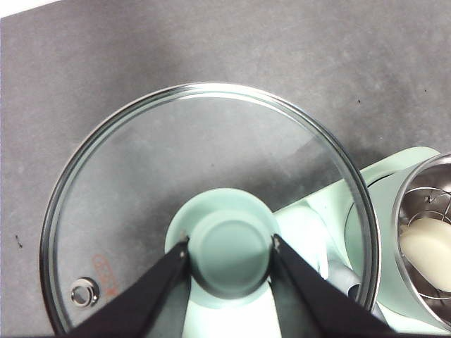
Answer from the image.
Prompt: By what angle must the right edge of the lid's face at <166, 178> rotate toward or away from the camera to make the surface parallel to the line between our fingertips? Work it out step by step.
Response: Normal (right, down, forward): [0.11, -0.20, -0.97]
Line between the fingertips: [1.00, -0.01, -0.02]
Result: Turn it 7° toward the camera.

